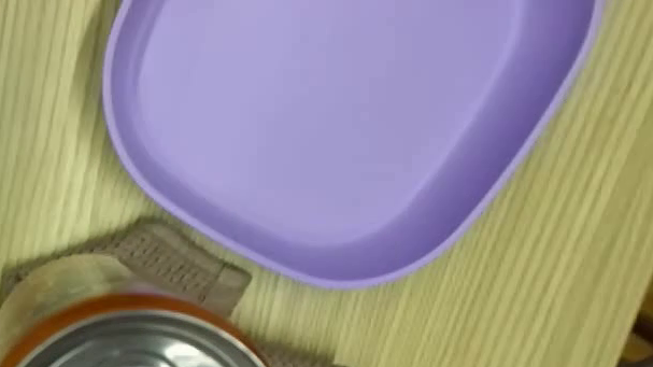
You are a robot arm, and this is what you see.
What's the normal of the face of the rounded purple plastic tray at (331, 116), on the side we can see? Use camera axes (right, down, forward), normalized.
x=0.41, y=0.07, z=-0.91
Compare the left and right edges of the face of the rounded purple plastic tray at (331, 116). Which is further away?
Right
